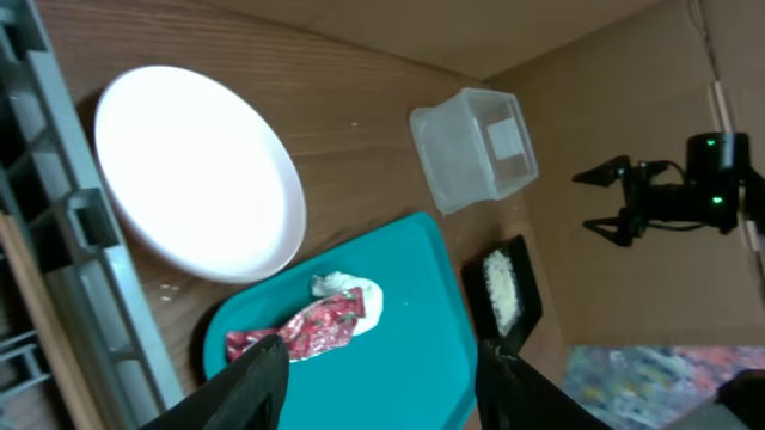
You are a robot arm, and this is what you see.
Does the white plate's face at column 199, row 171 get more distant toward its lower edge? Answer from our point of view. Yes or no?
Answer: no
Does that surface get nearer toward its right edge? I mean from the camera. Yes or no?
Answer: no
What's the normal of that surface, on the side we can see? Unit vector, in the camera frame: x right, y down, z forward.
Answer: x=0.78, y=-0.22, z=-0.59
